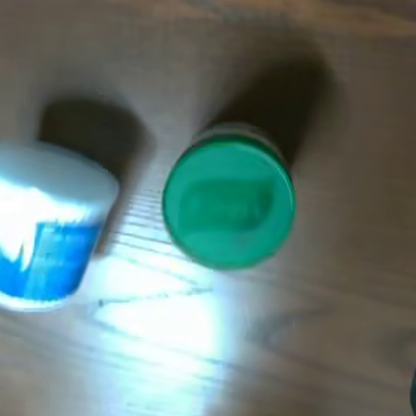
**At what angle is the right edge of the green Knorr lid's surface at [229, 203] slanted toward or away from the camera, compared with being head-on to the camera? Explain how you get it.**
Normal (right, down, forward): (-0.08, 0.28, -0.95)
Result: Toward by 2 degrees.

